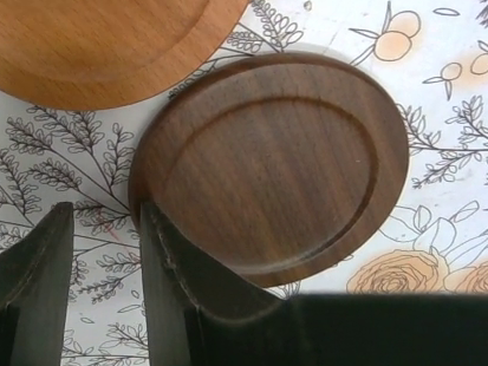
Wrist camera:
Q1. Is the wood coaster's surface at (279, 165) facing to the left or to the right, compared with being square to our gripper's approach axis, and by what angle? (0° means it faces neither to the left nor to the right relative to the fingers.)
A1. Right by 4°.

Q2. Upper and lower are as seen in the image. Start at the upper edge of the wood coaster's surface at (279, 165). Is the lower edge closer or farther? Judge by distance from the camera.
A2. Farther.

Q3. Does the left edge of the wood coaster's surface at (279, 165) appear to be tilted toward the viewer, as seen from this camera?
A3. Yes.

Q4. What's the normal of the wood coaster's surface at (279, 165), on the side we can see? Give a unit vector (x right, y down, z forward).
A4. (0.29, 0.53, -0.80)

